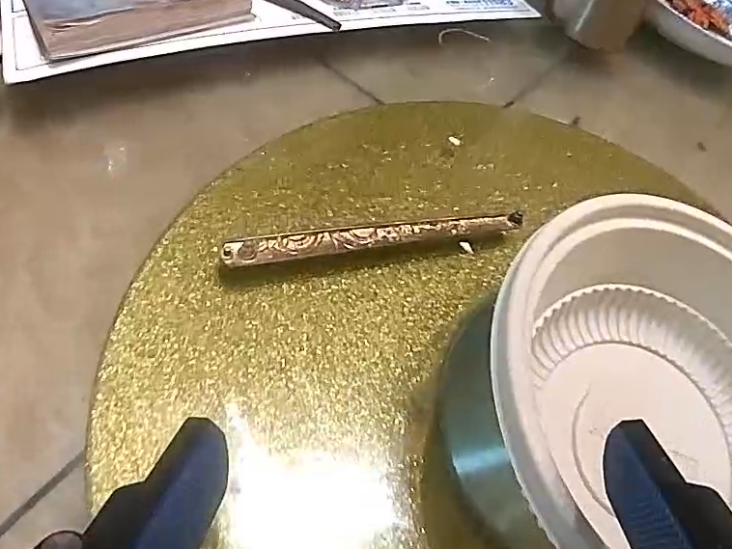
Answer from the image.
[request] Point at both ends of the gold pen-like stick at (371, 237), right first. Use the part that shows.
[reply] (523, 221) and (219, 255)
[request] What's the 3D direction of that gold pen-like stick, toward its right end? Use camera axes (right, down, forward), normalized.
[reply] (0.93, -0.13, 0.34)
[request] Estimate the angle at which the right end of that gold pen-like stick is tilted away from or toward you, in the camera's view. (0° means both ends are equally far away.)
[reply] Away by 22 degrees.
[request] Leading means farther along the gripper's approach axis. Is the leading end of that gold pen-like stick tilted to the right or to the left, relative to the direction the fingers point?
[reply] Right.
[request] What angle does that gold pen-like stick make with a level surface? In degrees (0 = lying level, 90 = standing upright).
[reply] 0 degrees.
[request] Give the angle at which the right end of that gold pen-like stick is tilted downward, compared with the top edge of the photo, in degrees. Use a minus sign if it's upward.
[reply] -6
